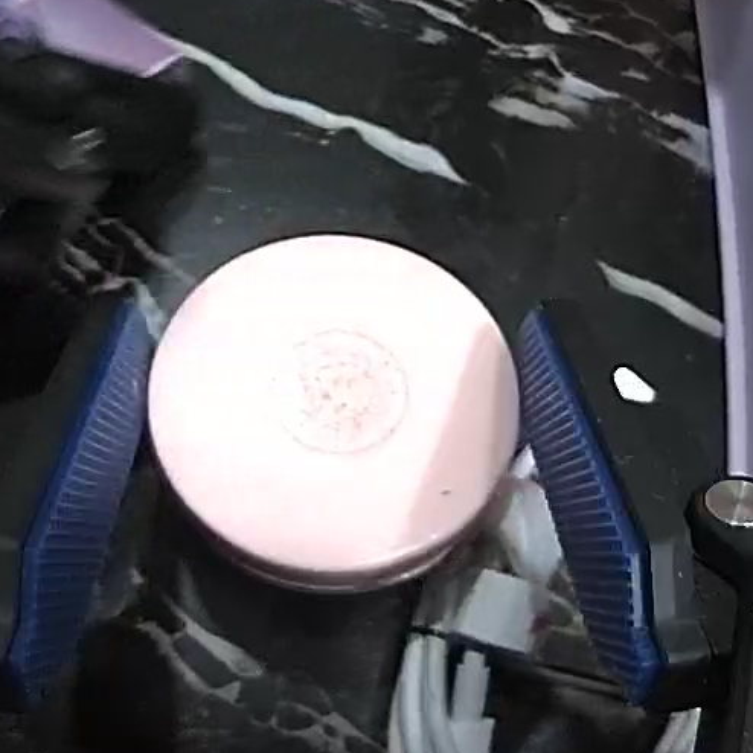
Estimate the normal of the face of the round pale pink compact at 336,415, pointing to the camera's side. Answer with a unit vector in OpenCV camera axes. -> x=0.06, y=-0.36, z=-0.93
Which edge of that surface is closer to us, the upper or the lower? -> lower
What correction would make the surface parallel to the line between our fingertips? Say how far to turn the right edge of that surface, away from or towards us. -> turn it 1° towards us
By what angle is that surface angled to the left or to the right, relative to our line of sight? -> 1° right
